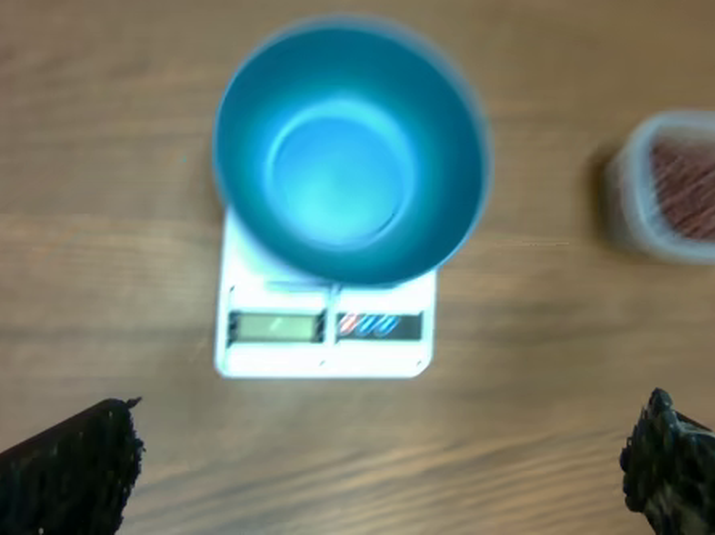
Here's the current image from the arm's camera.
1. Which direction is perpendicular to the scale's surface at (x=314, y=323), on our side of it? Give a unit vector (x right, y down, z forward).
[0.20, -0.01, -0.98]
